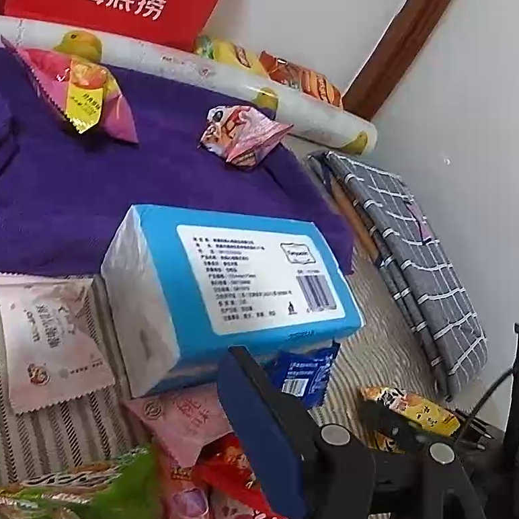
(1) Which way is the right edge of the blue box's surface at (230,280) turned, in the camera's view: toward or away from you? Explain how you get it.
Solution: Normal (right, down, forward): x=0.59, y=-0.56, z=-0.58
Result: away from me
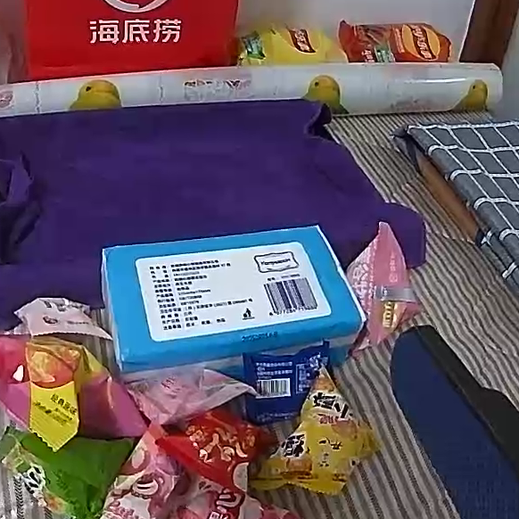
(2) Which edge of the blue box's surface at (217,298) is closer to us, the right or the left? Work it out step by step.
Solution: Normal (right, down, forward): x=0.18, y=-0.66, z=-0.73
Result: the left edge
